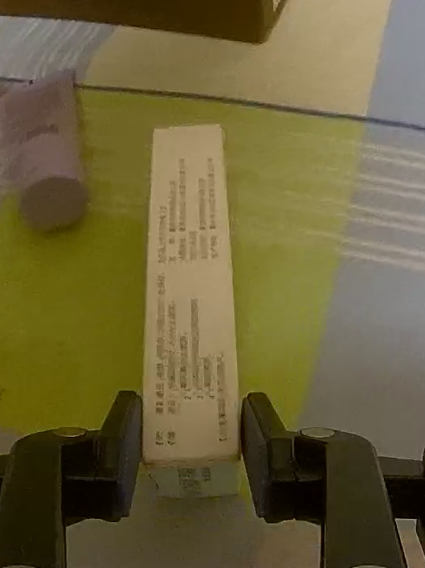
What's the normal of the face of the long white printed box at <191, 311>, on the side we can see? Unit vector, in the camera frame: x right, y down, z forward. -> x=-0.02, y=-0.58, z=-0.81
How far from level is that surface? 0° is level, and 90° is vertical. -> 6 deg.
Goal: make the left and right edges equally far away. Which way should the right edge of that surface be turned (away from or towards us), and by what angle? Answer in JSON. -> {"turn": "away", "degrees": 3}
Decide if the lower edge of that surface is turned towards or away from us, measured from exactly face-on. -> Towards.
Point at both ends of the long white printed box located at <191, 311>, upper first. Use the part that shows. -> <189, 126> and <192, 497>
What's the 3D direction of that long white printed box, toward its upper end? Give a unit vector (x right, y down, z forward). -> x=-0.03, y=-0.81, z=0.58
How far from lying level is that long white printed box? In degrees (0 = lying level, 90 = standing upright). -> 5 deg.
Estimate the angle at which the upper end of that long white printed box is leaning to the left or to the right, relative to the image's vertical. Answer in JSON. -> {"direction": "none", "degrees": 0}
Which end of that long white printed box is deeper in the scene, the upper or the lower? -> Upper.
